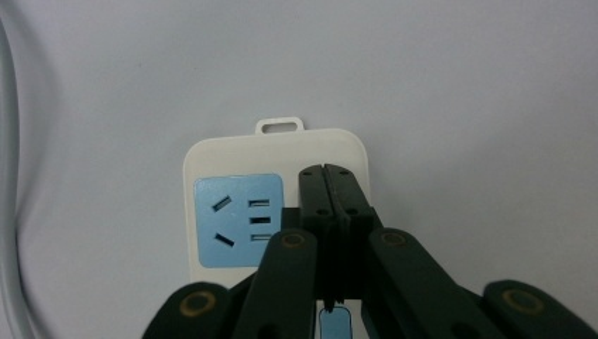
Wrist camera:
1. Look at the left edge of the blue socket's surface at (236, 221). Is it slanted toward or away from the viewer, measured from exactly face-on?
away
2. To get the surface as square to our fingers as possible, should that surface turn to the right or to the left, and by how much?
turn it 7 deg right
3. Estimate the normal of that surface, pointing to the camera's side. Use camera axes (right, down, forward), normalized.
[-0.12, 0.01, -0.99]
